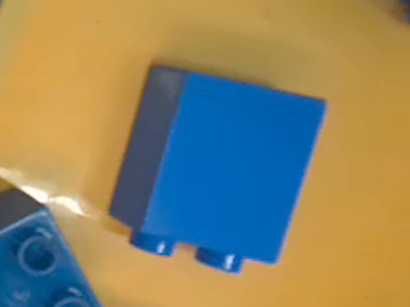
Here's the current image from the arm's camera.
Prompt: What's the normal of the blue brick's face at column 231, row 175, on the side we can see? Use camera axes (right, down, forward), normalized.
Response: (0.51, 0.16, -0.85)

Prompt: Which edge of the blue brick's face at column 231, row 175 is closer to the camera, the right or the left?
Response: The left edge.

